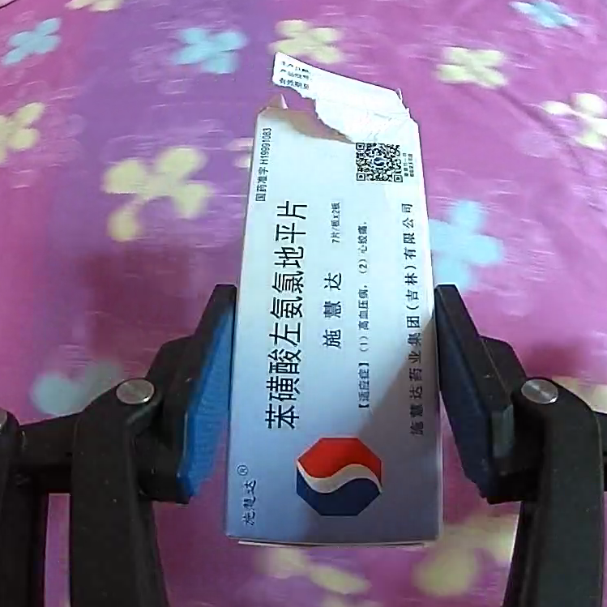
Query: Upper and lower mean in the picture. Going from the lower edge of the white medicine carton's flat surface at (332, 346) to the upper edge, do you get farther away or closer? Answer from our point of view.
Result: Farther away.
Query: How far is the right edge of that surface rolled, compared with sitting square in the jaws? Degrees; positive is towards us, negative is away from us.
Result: -3
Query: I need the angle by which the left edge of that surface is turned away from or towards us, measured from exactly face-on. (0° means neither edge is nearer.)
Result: Towards by 4 degrees.
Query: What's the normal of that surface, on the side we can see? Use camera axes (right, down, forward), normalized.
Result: [0.01, -0.28, -0.96]
